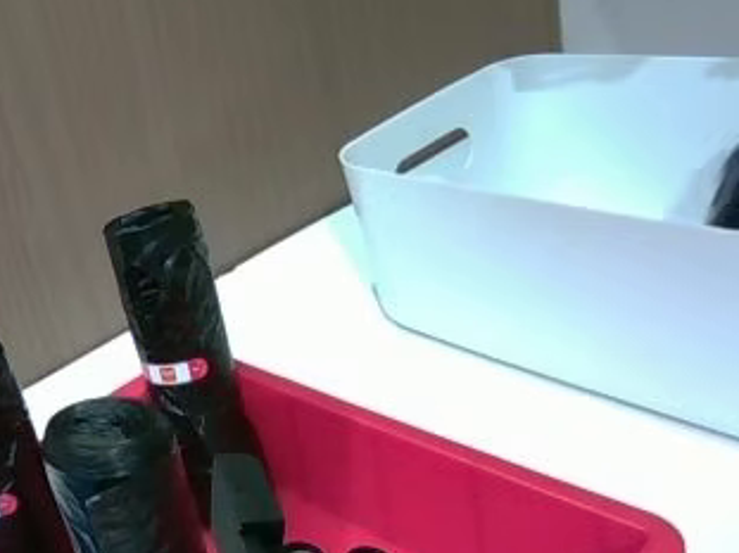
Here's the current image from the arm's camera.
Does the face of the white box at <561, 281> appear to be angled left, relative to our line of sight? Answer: yes
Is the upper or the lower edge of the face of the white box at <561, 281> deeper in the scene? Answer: the lower edge
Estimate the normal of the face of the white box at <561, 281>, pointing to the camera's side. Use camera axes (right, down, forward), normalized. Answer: (-0.65, 0.50, -0.57)
